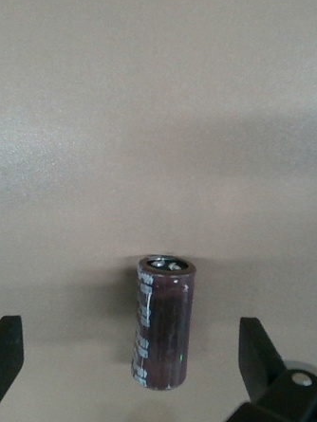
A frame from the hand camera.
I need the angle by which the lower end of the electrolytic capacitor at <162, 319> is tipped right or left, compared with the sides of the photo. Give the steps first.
Ends: lower <158, 390>; upper <166, 255>
Result: 3° left
